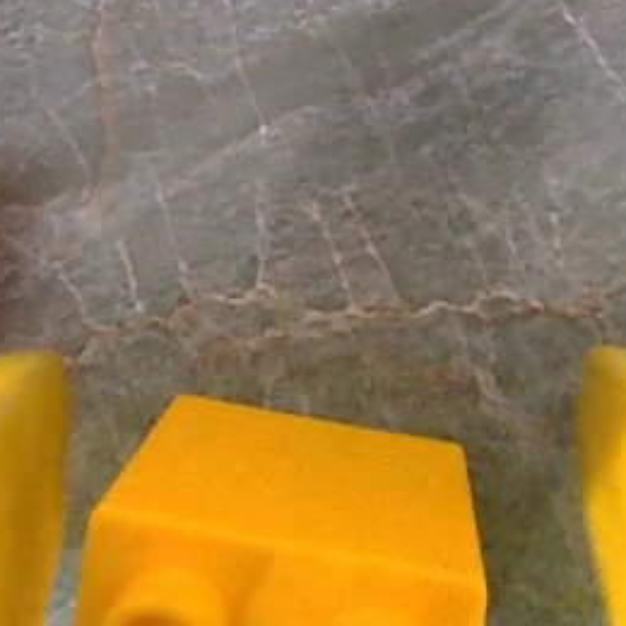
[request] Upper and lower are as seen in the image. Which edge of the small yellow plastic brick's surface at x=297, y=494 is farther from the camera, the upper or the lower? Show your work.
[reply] Normal (right, down, forward): x=0.14, y=-0.95, z=-0.27
Result: Upper
